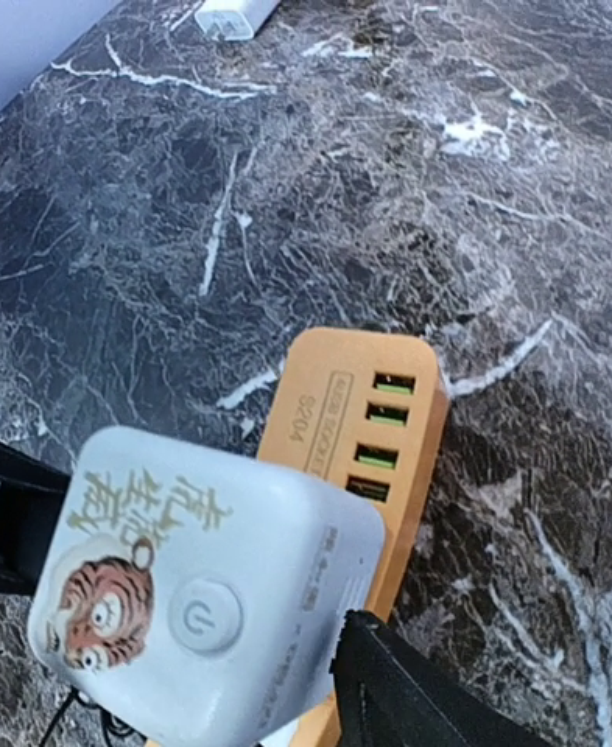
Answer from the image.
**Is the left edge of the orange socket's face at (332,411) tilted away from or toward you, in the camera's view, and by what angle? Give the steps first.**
Normal (right, down, forward): [-0.31, -0.36, -0.88]
Result: 16° away from me

